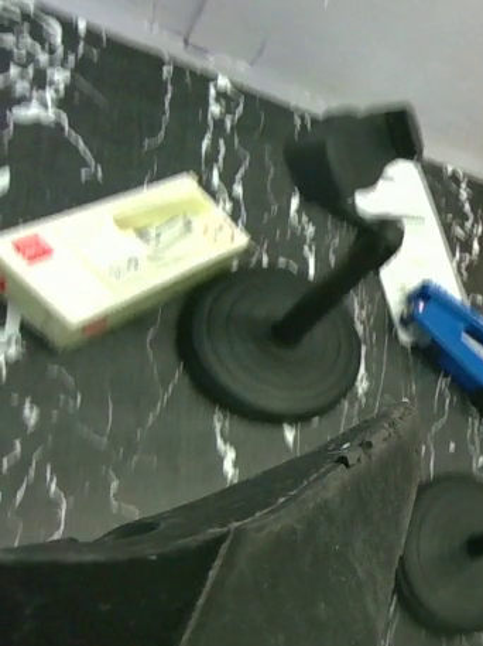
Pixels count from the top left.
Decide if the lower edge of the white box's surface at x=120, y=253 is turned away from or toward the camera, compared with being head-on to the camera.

toward the camera

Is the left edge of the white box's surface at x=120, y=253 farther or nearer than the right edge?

nearer

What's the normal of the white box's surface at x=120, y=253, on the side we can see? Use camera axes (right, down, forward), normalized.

x=0.31, y=-0.42, z=-0.85

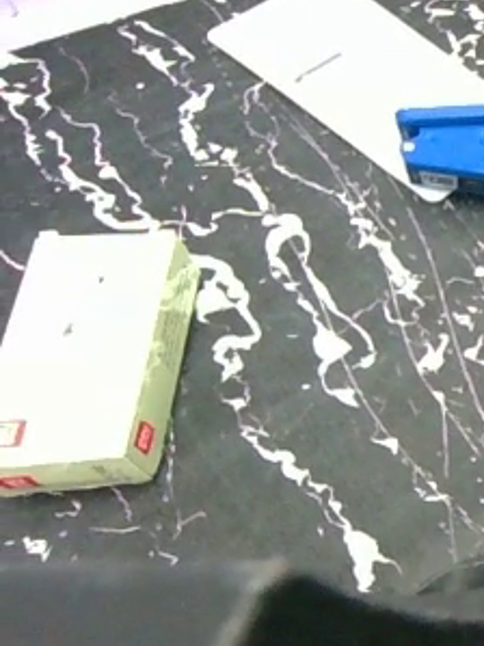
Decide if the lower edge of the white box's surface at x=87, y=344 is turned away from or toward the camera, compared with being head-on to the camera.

toward the camera

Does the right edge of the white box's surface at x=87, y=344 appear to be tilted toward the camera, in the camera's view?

yep

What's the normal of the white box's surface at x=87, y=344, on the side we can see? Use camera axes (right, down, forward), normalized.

x=-0.24, y=-0.48, z=-0.84

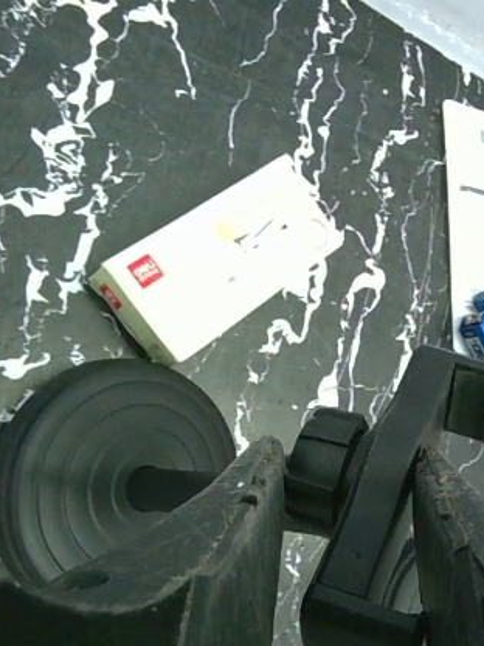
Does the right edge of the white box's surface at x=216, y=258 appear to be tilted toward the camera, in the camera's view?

nope

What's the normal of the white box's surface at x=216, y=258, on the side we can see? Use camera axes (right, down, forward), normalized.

x=0.38, y=-0.16, z=-0.91

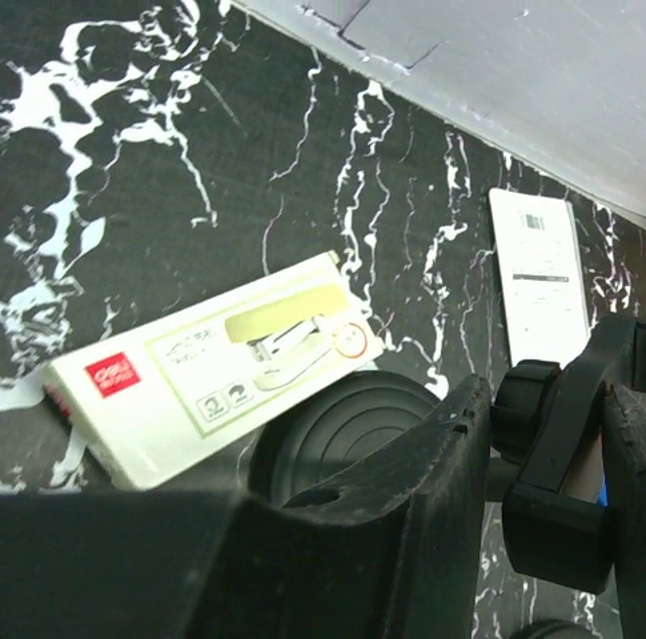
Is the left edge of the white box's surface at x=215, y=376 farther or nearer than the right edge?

nearer

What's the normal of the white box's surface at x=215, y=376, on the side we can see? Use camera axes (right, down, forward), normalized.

x=0.38, y=-0.20, z=-0.90

